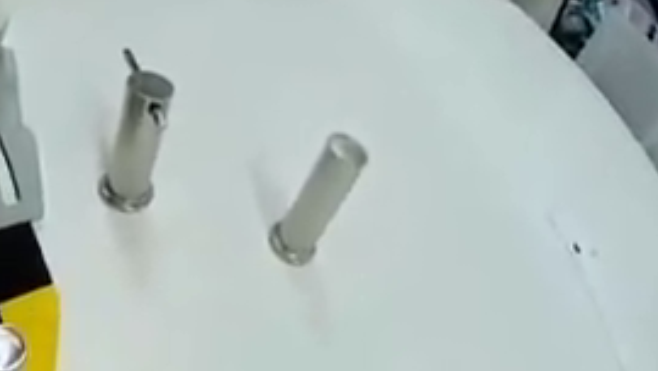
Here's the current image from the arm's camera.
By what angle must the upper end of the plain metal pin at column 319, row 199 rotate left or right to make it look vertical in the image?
turn it 31 degrees left
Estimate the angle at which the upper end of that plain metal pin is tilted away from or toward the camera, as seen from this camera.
39 degrees toward
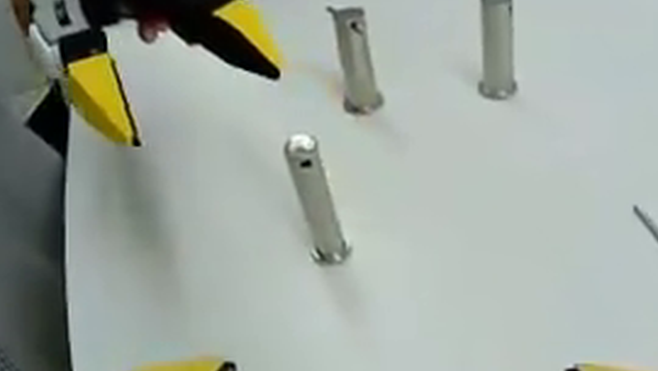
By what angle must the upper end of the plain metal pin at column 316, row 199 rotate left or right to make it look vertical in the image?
turn it 17 degrees right
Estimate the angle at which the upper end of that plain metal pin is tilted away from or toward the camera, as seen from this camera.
40 degrees toward
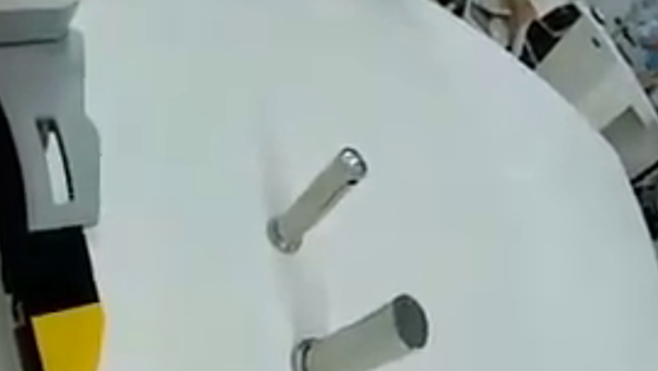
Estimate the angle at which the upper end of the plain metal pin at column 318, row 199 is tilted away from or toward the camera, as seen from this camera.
44 degrees toward
